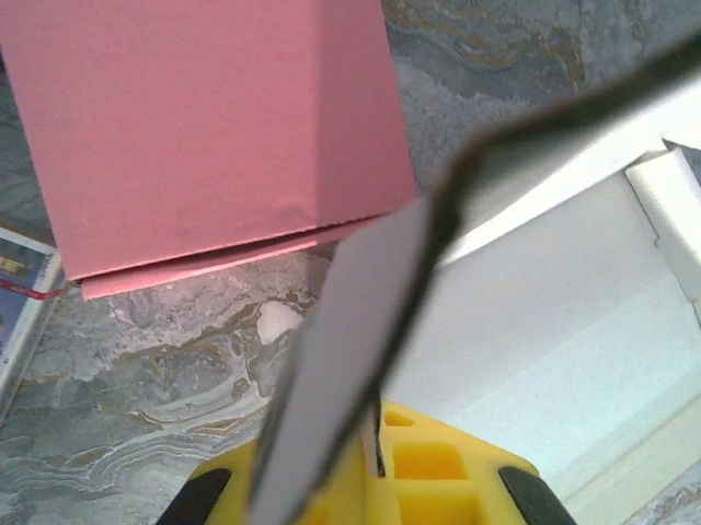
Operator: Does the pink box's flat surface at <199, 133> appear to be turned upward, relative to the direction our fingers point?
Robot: Yes
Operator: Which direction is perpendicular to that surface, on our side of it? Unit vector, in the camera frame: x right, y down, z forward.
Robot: x=0.25, y=0.05, z=-0.97
